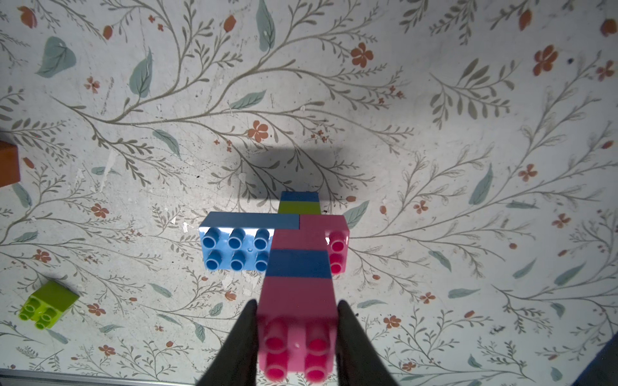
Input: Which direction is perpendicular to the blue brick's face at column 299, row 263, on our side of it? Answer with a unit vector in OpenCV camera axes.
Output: [0.06, -0.92, -0.38]
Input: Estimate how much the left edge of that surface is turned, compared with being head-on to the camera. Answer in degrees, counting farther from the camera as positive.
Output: -4
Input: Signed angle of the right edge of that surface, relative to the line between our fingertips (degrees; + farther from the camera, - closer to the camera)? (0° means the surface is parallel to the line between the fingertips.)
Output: 2
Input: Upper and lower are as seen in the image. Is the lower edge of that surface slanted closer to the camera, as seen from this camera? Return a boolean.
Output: true
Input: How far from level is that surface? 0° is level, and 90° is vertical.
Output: 90 degrees
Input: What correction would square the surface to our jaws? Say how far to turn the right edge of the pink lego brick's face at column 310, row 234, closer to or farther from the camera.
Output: turn it 2 degrees closer to the camera
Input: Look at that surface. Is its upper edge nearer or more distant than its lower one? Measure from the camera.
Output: more distant
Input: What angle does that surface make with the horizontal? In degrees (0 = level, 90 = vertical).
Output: 90 degrees
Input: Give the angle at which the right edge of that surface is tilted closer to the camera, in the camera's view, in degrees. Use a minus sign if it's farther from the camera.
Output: -6
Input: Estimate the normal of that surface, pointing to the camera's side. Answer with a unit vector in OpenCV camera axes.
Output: [0.05, -0.92, -0.39]
